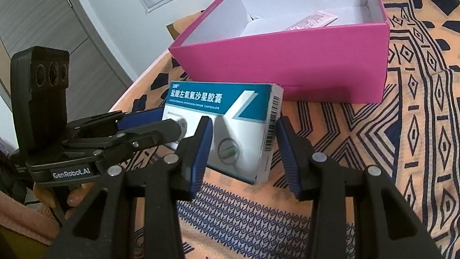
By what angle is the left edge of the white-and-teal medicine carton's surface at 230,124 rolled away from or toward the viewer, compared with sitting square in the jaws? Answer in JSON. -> {"direction": "away", "degrees": 34}
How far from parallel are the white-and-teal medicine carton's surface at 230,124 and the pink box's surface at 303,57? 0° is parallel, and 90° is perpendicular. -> 65 degrees
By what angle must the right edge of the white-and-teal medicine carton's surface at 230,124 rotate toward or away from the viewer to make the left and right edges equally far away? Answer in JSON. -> {"turn": "away", "degrees": 38}
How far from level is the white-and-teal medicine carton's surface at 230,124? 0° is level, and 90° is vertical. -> 29 degrees
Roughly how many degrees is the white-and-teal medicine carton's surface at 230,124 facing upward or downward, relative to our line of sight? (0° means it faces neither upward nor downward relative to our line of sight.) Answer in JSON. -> {"direction": "up", "degrees": 9}
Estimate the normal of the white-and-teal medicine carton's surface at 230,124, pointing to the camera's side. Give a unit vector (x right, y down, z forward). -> [-0.61, -0.10, -0.78]
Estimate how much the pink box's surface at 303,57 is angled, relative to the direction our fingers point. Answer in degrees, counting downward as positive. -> 37
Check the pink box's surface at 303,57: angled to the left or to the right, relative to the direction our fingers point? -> Left
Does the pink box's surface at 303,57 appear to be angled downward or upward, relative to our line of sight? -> Down
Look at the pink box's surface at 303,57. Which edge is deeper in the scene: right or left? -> Left
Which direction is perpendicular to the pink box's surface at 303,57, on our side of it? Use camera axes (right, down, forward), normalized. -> [-0.43, 0.85, -0.31]
